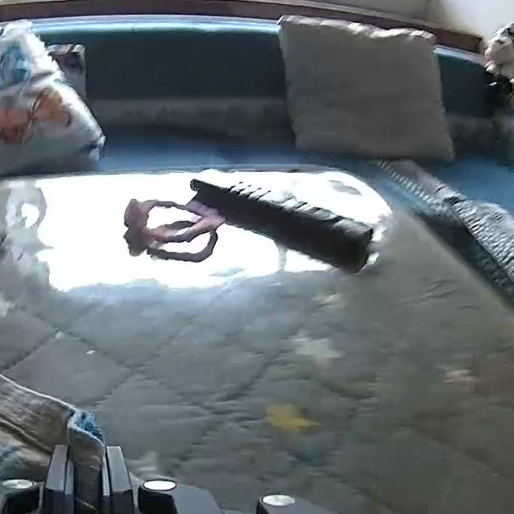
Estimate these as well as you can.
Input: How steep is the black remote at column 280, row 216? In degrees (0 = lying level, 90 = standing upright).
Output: 2°
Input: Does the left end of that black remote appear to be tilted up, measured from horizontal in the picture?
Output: yes
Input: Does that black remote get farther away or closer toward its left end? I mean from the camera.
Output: farther away
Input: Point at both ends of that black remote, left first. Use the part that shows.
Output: column 190, row 182 and column 369, row 254
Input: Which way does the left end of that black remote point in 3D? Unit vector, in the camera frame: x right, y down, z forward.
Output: [-0.85, -0.37, 0.38]
